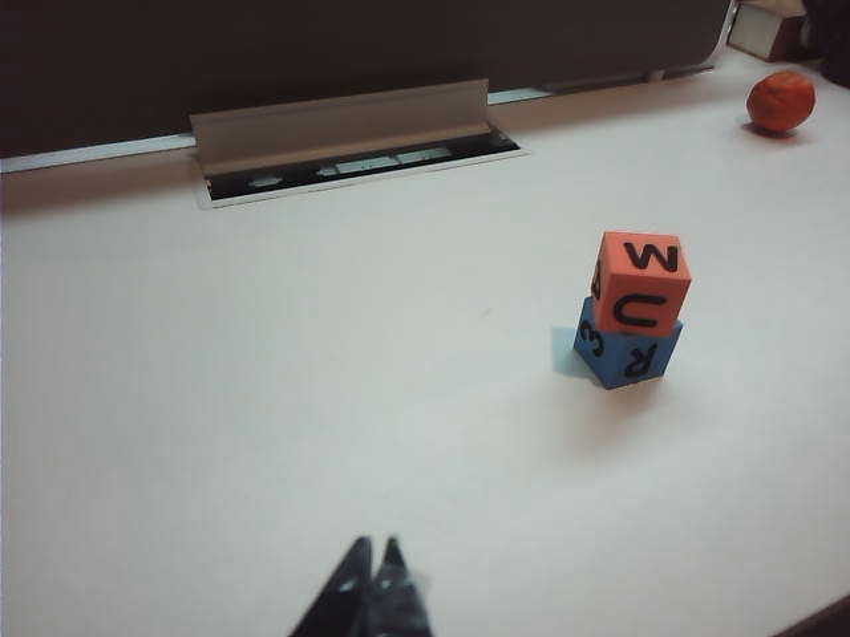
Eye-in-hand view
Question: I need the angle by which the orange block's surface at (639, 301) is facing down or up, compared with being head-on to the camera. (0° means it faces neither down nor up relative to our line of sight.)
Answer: 38° down

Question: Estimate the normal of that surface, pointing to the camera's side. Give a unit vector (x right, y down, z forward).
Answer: x=-0.15, y=0.63, z=-0.76

